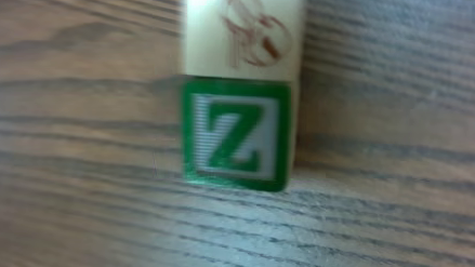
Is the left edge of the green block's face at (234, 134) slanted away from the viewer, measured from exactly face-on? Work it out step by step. Normal (right, down, forward): (-0.19, 0.22, -0.96)
Result: yep
